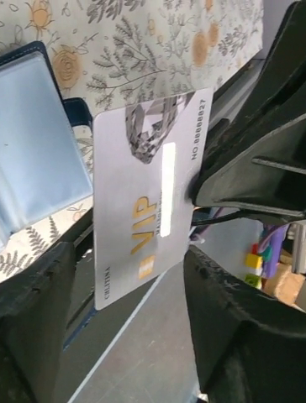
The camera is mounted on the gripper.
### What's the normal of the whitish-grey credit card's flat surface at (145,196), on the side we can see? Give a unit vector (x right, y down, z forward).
(0.67, 0.45, -0.59)

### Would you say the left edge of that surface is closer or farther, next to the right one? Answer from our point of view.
Closer.

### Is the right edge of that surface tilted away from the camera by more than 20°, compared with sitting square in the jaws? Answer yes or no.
Yes.

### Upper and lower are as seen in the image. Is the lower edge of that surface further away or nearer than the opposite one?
Further away.

